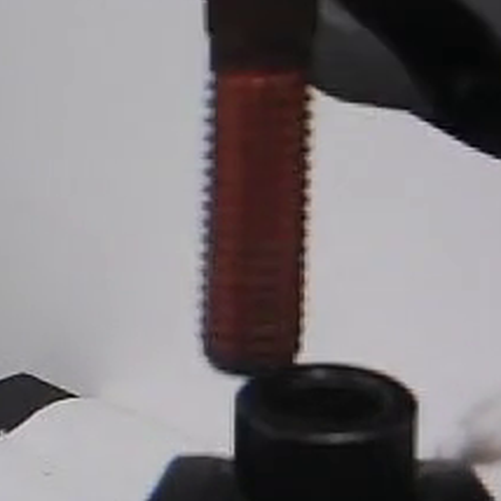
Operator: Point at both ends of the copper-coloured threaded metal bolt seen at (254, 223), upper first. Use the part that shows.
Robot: (259, 71) and (250, 375)
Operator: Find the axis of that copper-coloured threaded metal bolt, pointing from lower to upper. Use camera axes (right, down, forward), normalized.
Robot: [0.03, -0.97, -0.23]
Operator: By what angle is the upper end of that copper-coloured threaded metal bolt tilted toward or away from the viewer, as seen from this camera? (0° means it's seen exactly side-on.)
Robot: Toward by 12 degrees.
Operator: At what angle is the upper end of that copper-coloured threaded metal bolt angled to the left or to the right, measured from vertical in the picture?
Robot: Right by 2 degrees.
